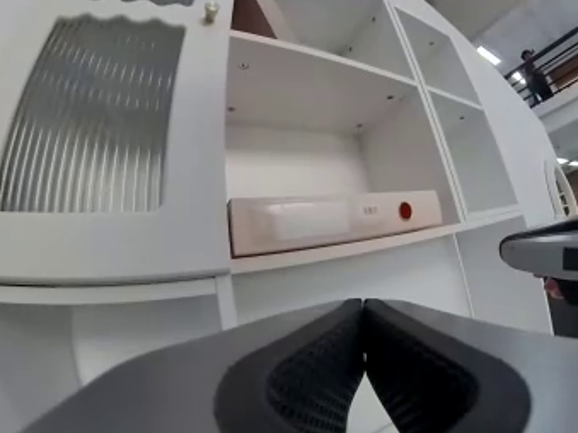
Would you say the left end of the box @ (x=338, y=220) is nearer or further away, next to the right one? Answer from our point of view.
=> nearer
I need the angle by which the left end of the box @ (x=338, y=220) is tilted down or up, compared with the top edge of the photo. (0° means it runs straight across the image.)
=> 6 degrees down
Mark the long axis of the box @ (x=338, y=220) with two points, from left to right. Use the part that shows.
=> (x=230, y=230) and (x=441, y=208)
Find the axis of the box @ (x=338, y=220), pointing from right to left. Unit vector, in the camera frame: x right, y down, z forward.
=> [-0.94, 0.07, -0.33]
